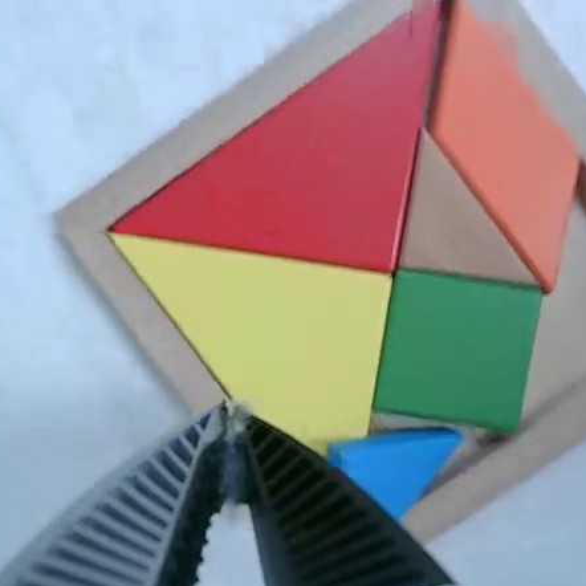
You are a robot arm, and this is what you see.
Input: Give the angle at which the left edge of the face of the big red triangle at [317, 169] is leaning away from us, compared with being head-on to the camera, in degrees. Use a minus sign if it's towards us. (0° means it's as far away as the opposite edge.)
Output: -4
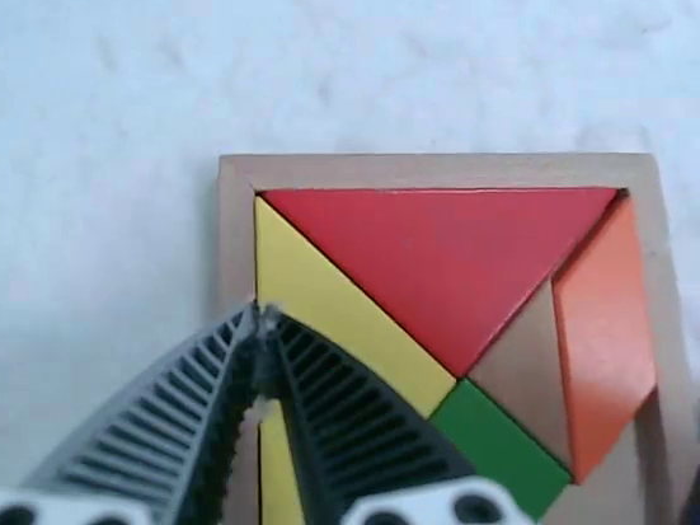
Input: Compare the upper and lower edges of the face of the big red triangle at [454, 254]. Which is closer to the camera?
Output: The lower edge.
